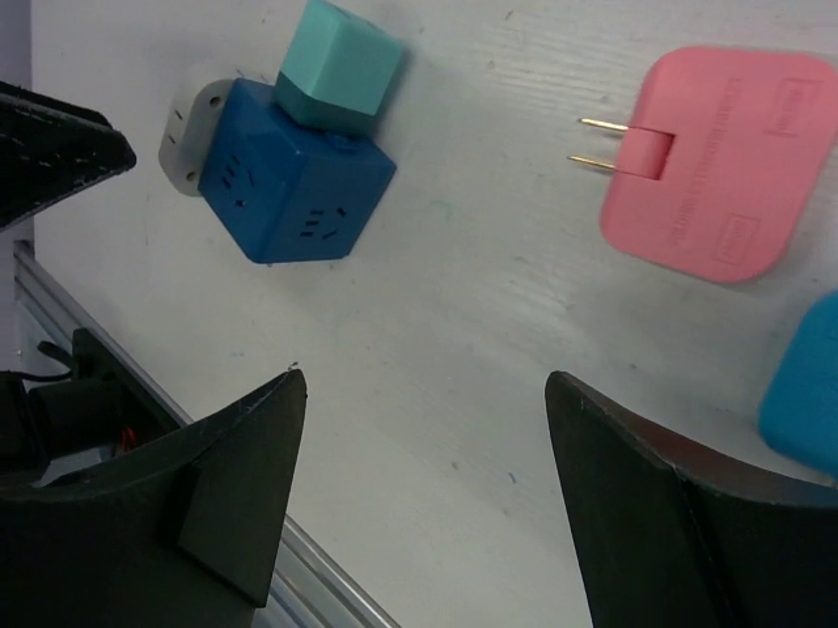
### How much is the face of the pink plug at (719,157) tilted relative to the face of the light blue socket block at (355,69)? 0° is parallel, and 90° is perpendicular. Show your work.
Normal (right, down, forward): x=-0.65, y=0.11, z=-0.75
Other normal: x=0.60, y=0.60, z=-0.53
Result: 86 degrees

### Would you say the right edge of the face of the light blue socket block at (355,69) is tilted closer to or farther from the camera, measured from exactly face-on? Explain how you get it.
Normal (right, down, forward): x=0.60, y=0.60, z=-0.53
Result: farther

